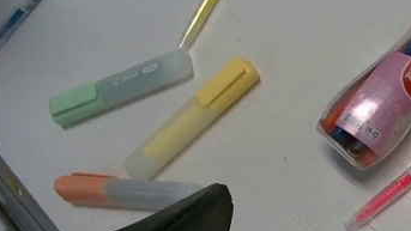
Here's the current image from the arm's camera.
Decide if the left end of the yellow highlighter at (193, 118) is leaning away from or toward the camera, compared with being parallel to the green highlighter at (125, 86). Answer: Toward the camera
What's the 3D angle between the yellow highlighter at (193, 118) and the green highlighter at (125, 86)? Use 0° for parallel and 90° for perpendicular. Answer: 23 degrees
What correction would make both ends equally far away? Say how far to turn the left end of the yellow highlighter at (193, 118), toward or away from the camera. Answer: Turn it toward the camera by 15 degrees
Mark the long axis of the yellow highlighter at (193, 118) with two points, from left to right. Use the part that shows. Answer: (131, 176) and (251, 64)
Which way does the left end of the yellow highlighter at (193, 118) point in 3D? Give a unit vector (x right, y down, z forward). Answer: [-0.70, 0.68, 0.23]
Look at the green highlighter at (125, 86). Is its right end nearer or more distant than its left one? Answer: Nearer
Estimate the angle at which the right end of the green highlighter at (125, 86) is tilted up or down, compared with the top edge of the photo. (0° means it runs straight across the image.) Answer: Up by 21 degrees
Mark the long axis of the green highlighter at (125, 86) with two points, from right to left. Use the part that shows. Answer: (191, 60) and (50, 115)
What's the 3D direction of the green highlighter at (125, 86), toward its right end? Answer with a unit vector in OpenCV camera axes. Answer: [0.86, -0.35, -0.36]
